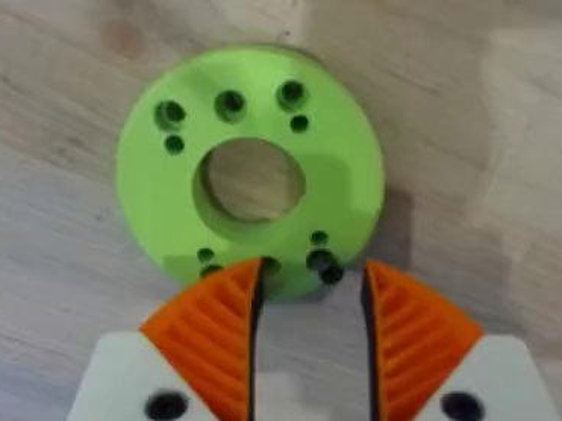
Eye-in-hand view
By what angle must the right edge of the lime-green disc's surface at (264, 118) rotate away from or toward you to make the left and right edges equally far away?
Turn it away from me by 2 degrees

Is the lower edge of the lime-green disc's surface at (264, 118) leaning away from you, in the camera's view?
Yes

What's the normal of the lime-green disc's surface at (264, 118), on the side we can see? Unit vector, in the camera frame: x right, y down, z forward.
(-0.01, 0.37, -0.93)

